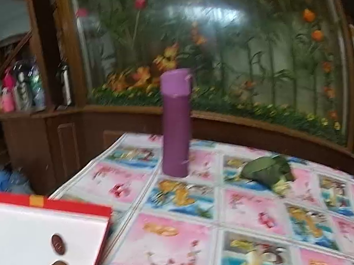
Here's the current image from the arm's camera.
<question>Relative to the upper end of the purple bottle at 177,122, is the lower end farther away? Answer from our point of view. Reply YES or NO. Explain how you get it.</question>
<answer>Ends: lower 174,177; upper 175,67
Axis, upper to lower (right, down, forward): [-0.06, 0.96, 0.27]
Result: YES</answer>
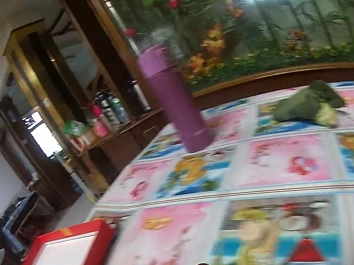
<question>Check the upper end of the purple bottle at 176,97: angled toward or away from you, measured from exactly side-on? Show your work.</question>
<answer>Ends: upper 148,47; lower 202,149
Axis, lower to upper (right, down, forward): [-0.46, -0.84, -0.30]
Result: Toward.</answer>
